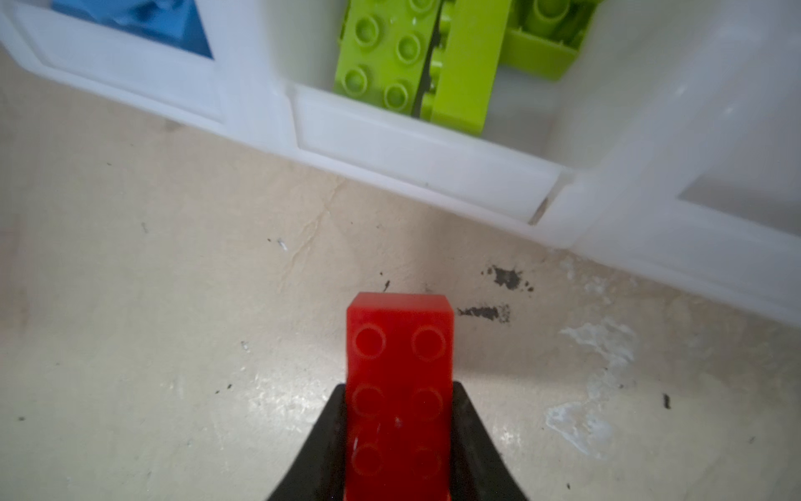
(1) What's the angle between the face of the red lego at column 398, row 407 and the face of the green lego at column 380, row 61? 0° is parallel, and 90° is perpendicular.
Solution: 17 degrees
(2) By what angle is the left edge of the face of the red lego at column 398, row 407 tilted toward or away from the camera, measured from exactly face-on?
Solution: 1 degree away from the camera
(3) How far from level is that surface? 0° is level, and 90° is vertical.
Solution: 5 degrees
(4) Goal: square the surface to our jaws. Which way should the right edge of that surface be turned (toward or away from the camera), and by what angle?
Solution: turn it 2 degrees away from the camera
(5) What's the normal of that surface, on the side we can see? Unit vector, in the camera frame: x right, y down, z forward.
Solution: x=-0.01, y=-0.02, z=-1.00
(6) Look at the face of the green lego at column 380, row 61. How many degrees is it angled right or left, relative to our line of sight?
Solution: 3 degrees right
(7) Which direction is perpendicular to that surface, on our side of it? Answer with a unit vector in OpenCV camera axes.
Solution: x=0.11, y=0.24, z=-0.97
